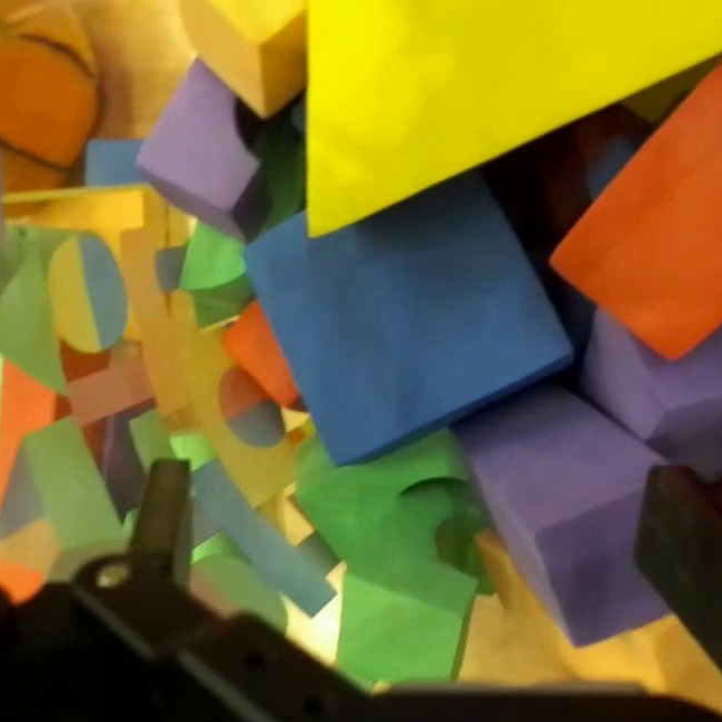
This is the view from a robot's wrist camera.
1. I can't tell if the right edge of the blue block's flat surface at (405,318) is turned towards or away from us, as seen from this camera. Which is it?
Towards
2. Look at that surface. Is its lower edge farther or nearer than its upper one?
Nearer
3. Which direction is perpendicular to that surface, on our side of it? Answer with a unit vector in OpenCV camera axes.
[-0.24, -0.09, -0.97]
